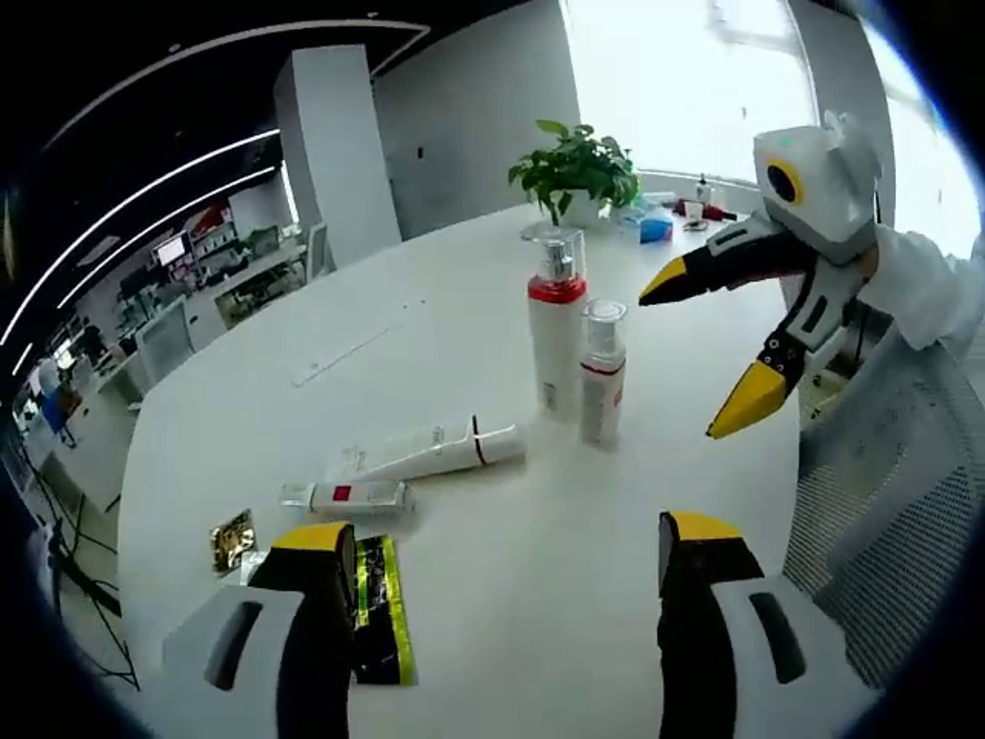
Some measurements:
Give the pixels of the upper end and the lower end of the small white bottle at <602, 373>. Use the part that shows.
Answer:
<604, 300> and <597, 446>
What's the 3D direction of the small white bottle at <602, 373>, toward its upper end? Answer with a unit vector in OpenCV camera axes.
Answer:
[-0.15, -0.83, -0.54]
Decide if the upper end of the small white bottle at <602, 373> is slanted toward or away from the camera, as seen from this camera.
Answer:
Toward
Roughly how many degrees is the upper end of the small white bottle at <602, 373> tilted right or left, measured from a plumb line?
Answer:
1 deg left
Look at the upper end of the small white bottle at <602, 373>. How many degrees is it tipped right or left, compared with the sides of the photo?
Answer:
3 deg right
